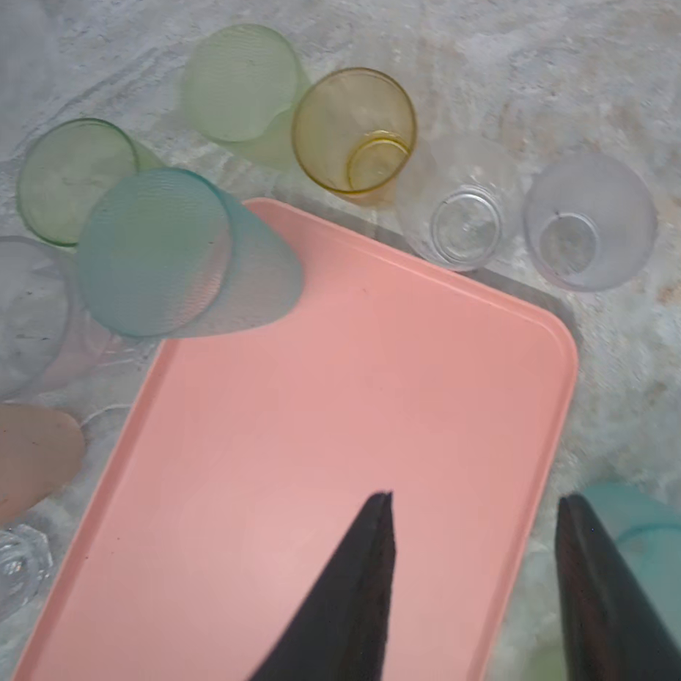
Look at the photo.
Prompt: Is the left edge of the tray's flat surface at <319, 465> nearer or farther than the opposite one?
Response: Farther

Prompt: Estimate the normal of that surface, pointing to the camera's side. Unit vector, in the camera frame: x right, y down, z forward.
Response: [-0.30, -0.01, -0.95]

